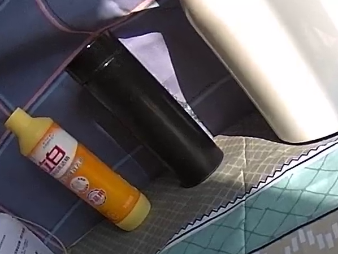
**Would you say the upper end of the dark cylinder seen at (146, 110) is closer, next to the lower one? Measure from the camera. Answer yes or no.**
yes

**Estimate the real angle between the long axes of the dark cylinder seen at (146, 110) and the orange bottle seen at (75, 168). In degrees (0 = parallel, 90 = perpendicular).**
4°

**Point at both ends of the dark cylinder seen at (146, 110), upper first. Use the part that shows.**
(86, 46) and (208, 176)

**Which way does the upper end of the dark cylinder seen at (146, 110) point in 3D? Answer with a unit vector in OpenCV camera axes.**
(-0.64, -0.72, -0.27)

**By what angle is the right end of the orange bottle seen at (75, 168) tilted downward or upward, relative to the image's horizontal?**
38° down

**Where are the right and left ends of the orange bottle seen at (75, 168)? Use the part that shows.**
(142, 221) and (9, 116)

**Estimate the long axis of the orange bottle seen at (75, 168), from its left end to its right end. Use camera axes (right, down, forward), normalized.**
(0.69, 0.69, 0.23)

